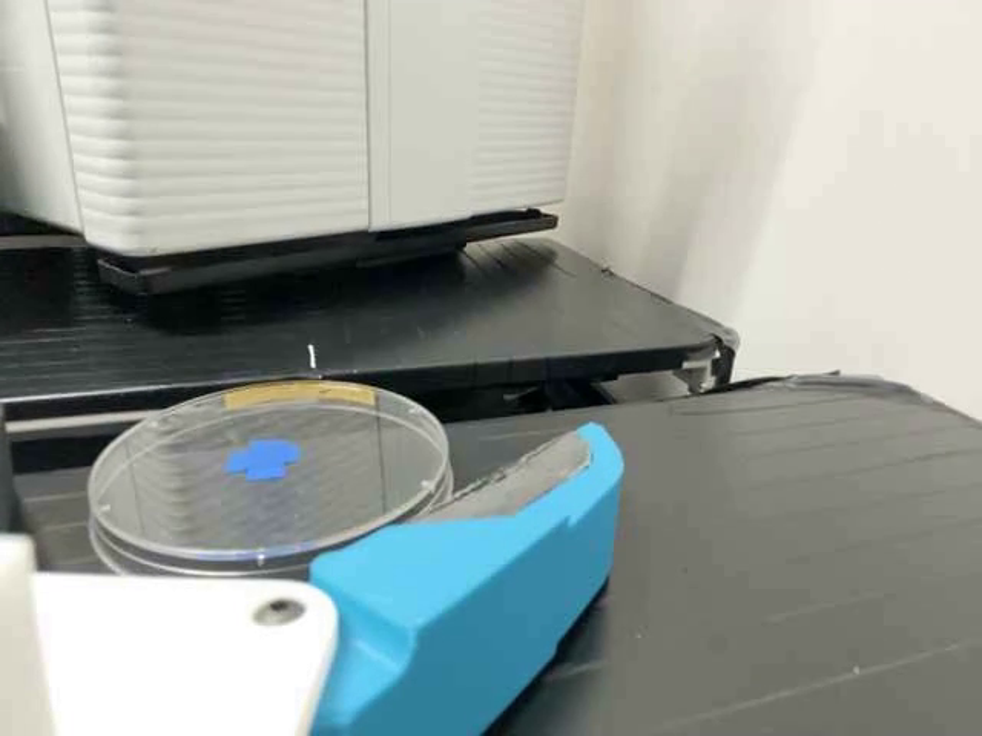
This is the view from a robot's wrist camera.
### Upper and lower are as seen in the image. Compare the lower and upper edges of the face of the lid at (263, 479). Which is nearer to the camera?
Lower

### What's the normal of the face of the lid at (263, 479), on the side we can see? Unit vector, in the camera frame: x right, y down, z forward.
x=0.05, y=-0.91, z=-0.41

